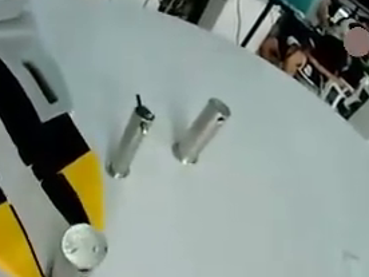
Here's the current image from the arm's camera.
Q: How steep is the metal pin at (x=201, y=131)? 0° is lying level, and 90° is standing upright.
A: 88°
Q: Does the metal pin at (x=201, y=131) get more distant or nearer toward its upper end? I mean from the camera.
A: Nearer
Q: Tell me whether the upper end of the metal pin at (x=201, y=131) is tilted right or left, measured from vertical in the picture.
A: Right
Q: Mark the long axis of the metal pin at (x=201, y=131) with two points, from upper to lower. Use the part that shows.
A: (x=223, y=103) and (x=178, y=159)
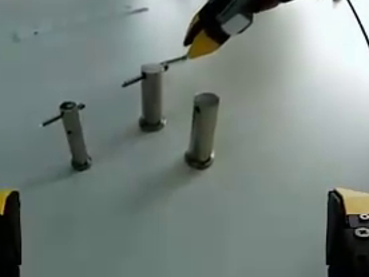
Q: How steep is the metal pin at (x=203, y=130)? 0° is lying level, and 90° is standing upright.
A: 90°
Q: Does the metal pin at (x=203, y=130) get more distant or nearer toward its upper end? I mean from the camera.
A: Nearer
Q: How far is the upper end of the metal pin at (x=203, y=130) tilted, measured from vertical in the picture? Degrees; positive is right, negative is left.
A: 8
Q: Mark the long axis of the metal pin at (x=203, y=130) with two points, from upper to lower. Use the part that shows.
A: (x=208, y=92) and (x=197, y=168)
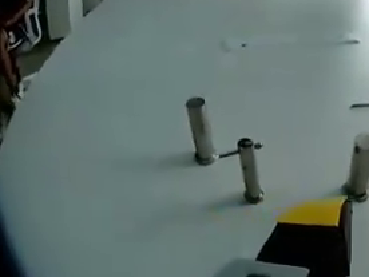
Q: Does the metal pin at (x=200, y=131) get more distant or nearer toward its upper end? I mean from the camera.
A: Nearer
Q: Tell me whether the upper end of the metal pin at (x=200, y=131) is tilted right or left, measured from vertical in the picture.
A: Left
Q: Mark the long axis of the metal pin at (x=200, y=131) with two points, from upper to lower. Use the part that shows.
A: (x=194, y=97) and (x=208, y=164)
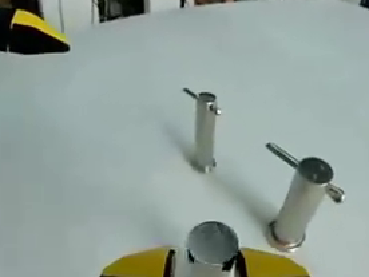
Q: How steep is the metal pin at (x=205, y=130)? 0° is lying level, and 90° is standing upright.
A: 90°
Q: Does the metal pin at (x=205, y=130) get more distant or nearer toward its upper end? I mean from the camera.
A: Nearer
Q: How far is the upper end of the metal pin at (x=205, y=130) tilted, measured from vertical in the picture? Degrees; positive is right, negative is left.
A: 4
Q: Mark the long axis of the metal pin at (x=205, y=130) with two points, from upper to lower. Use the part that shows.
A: (x=208, y=89) and (x=202, y=172)
